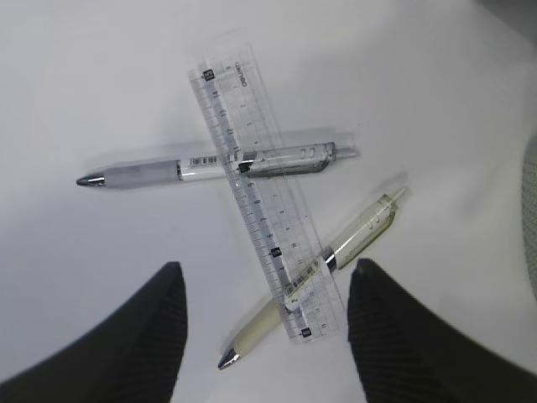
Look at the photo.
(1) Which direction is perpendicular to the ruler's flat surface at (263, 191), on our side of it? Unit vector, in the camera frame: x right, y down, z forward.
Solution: x=0.03, y=0.19, z=-0.98
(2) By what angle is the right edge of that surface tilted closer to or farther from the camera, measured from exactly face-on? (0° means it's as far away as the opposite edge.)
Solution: farther from the camera by 1 deg
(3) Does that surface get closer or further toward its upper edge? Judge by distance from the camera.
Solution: closer
